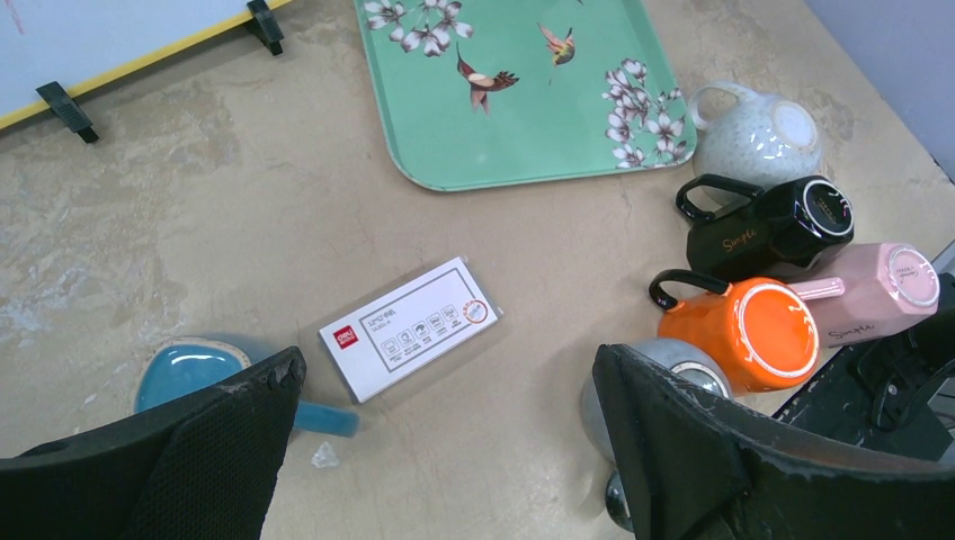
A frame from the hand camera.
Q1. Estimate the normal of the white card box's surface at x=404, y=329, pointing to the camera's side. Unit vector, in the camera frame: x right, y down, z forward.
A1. x=0.24, y=-0.31, z=-0.92

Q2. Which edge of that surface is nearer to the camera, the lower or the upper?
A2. Lower.

